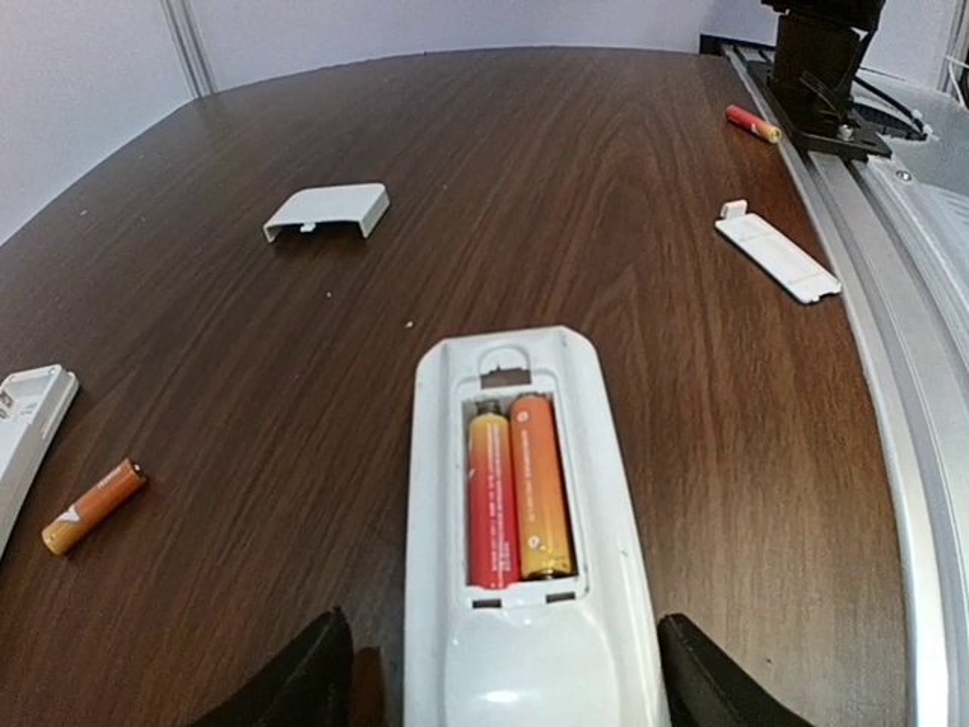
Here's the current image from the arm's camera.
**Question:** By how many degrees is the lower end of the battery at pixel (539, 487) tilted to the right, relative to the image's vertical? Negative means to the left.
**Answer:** 5

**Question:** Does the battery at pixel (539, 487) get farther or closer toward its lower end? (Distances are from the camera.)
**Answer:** Closer.

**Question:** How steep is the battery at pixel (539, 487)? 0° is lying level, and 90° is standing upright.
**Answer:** 0°.

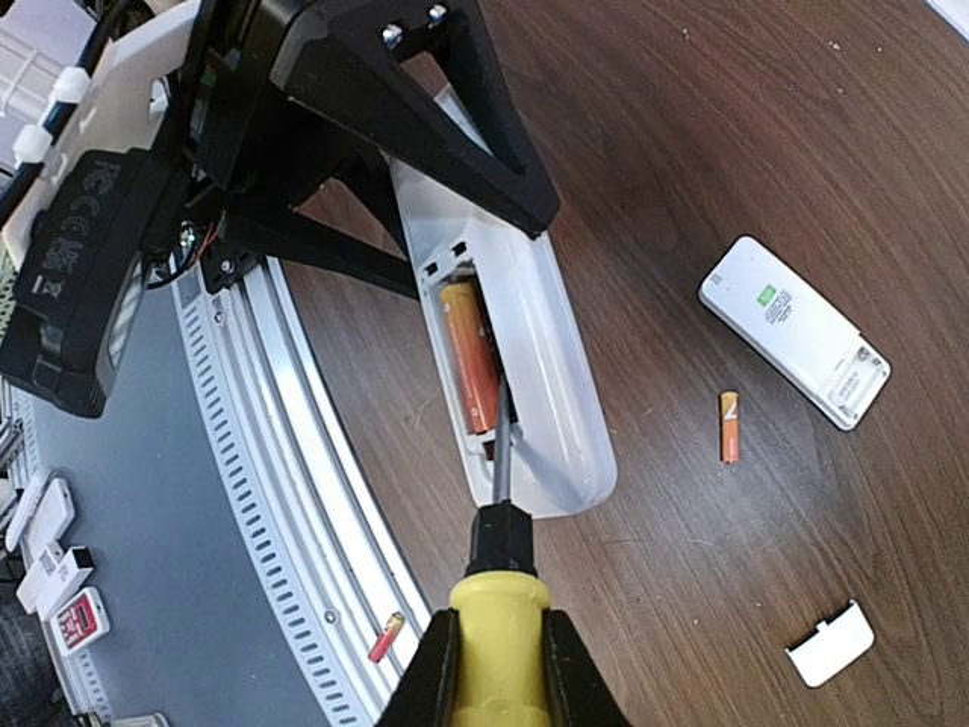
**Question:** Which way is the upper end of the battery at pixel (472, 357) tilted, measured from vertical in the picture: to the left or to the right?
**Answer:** Left.

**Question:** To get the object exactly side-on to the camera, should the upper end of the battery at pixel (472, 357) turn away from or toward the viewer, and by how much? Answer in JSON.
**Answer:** {"turn": "toward", "degrees": 9}

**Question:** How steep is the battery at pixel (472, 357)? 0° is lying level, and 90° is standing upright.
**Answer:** 6°.

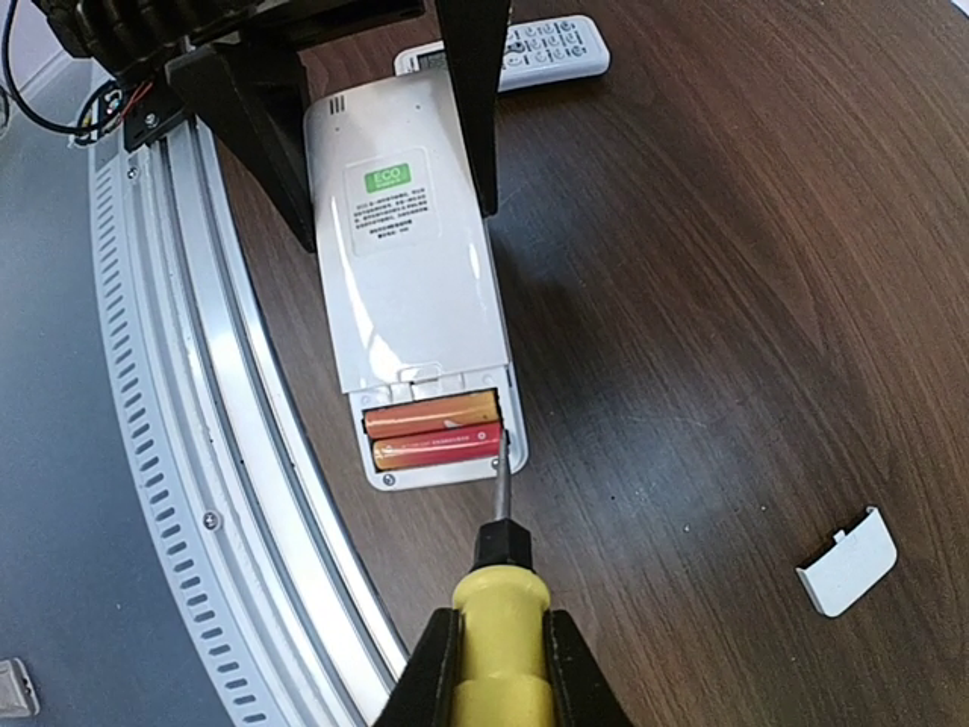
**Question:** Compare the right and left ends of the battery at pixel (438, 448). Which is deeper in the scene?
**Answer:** The left end.

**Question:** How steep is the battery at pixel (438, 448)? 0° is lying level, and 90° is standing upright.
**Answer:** 3°.

